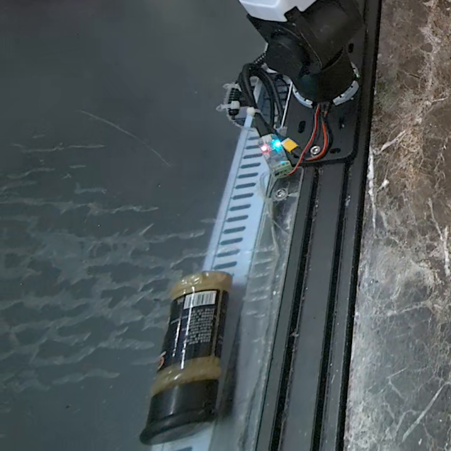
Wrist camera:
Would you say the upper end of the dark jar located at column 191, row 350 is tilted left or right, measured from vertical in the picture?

Right.

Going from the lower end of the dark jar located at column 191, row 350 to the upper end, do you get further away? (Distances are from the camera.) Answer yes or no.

Yes.

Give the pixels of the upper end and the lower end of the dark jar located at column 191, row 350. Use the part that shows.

column 203, row 271 and column 176, row 438

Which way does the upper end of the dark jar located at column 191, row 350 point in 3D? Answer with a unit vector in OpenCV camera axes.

x=0.02, y=-0.90, z=0.43

